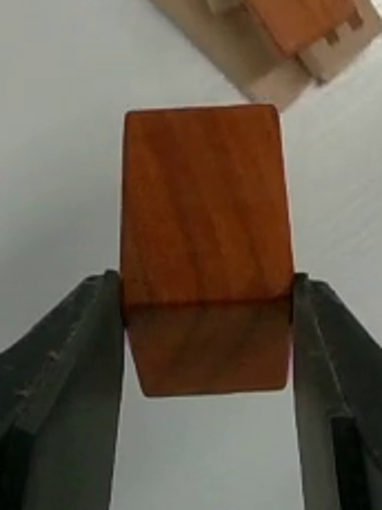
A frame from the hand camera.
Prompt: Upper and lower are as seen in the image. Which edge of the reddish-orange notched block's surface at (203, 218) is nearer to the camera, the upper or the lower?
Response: Lower.

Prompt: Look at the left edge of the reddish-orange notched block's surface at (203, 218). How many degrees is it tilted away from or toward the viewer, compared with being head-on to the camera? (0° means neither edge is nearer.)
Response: 1° toward.

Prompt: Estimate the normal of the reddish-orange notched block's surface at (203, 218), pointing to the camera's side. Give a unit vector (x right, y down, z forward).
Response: [0.00, -0.36, -0.93]

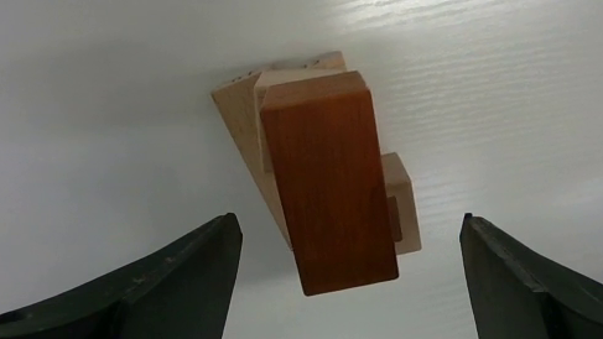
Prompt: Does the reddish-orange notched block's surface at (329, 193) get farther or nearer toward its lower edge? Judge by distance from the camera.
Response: Farther.

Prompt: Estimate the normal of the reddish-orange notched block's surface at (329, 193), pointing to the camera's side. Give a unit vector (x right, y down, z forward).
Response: [-0.02, 0.34, -0.94]

